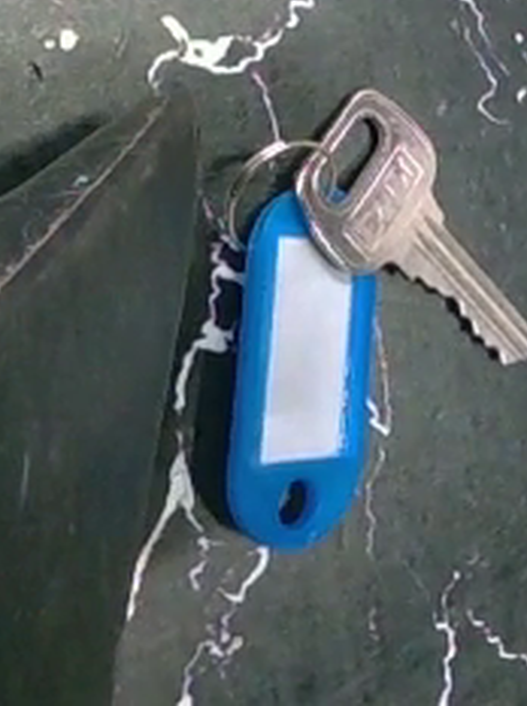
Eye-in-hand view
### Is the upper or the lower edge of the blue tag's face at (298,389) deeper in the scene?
the lower edge

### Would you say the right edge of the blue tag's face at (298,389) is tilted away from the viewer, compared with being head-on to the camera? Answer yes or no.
yes

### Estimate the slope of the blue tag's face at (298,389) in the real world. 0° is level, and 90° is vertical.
3°

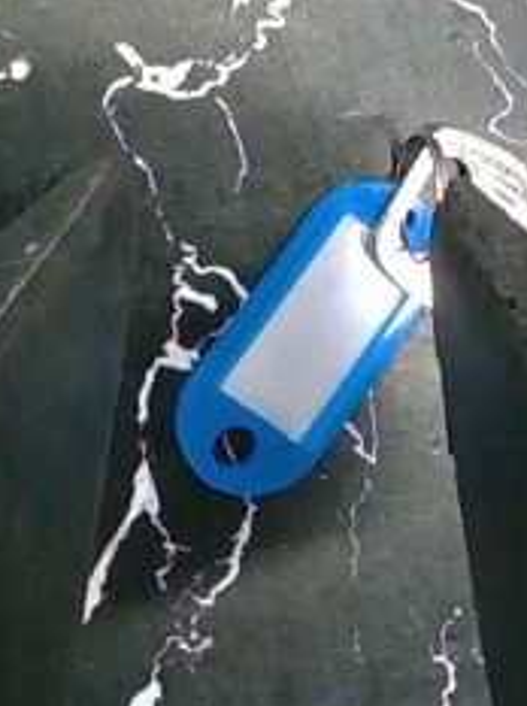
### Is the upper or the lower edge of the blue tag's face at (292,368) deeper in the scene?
the lower edge

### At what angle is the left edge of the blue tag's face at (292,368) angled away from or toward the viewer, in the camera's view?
10° toward the viewer

